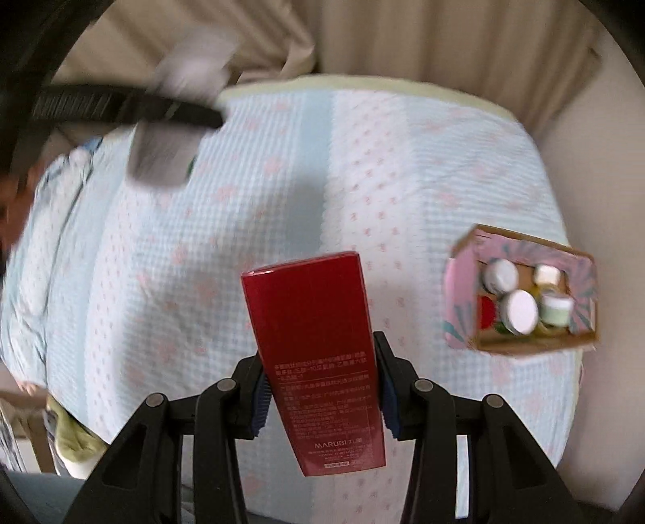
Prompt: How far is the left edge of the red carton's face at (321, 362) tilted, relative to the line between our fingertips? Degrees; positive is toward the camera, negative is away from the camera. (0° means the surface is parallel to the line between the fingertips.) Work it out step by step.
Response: Normal (right, down, forward): (-0.04, 0.03, -1.00)
Line between the fingertips: (1.00, 0.00, 0.00)
Result: -2

